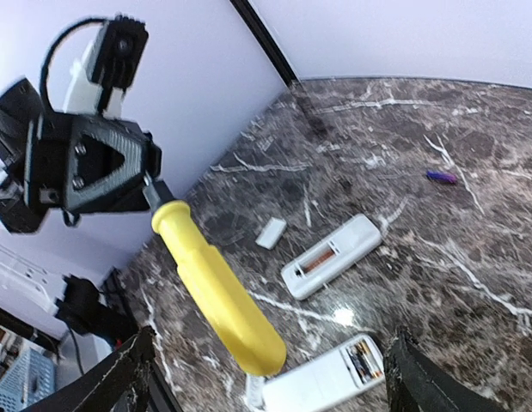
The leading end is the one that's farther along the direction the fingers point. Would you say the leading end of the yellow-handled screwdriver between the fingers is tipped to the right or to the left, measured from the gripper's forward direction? to the left
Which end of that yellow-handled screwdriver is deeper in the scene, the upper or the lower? the upper end
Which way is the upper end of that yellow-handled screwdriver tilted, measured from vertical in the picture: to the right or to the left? to the left
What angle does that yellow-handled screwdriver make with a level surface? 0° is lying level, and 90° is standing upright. 28 degrees
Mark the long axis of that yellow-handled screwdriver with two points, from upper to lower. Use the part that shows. (149, 175) and (275, 373)
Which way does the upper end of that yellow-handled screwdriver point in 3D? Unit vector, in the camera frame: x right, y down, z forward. x=-0.57, y=-0.72, z=0.40
